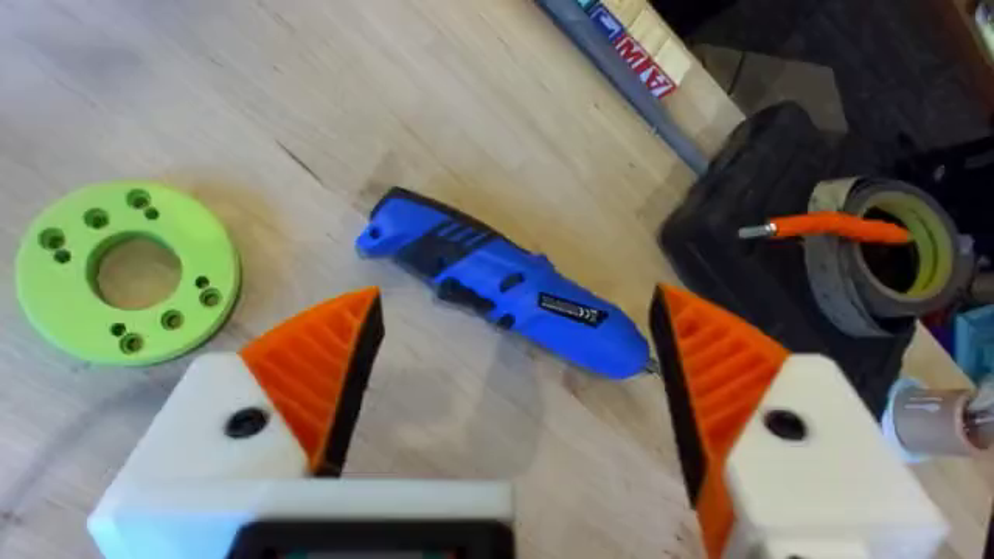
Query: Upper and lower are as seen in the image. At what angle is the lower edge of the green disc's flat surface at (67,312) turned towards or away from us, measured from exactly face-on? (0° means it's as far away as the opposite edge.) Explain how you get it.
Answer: Normal (right, down, forward): [0.44, -0.15, -0.89]
Result: towards us by 6 degrees
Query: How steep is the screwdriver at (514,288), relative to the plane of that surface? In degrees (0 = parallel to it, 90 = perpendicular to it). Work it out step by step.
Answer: Ends: right (656,373); left (374,205)
Axis, left to right (right, down, forward): [0.84, 0.50, 0.20]
Other normal: [0.44, -0.15, -0.89]
Result: 7 degrees
